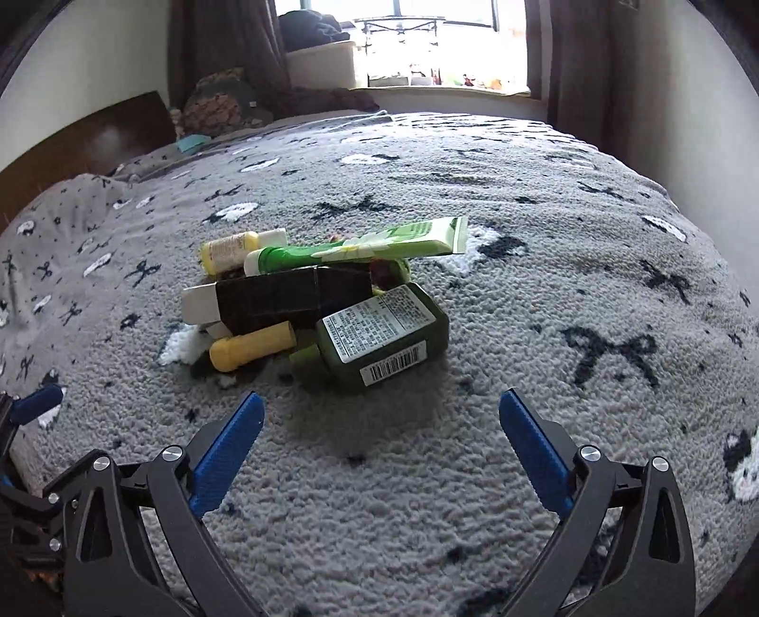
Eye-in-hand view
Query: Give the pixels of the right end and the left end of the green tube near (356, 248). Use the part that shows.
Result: (469, 236) and (244, 266)
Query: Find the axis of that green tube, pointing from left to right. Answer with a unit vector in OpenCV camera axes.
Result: x=0.93, y=-0.03, z=-0.37
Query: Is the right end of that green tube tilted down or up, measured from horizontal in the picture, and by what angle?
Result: 8° up.
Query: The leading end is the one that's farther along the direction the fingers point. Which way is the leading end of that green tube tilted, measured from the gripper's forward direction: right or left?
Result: Left.
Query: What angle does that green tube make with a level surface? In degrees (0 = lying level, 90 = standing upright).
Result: 11°.
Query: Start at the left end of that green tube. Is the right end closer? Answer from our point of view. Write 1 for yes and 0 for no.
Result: 1
